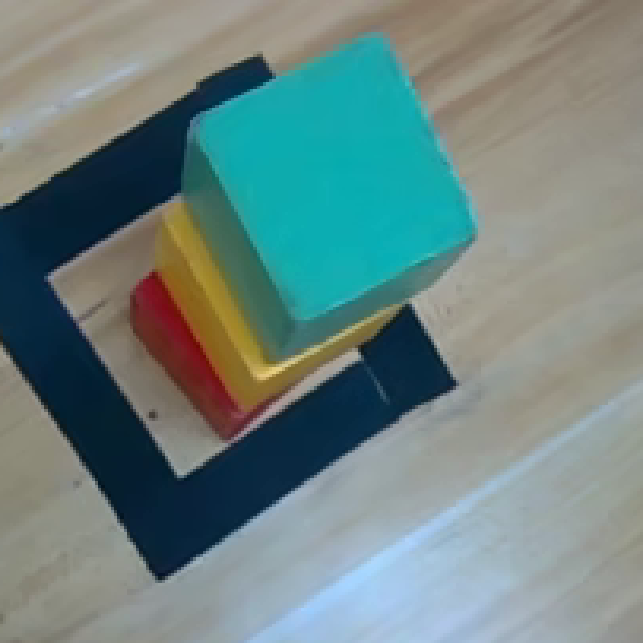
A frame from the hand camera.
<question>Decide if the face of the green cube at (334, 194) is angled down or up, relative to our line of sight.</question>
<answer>up</answer>
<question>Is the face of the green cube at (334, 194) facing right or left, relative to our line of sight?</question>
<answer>right</answer>
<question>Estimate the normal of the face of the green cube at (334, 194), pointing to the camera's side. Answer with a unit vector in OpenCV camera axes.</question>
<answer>[0.13, -0.23, -0.96]</answer>
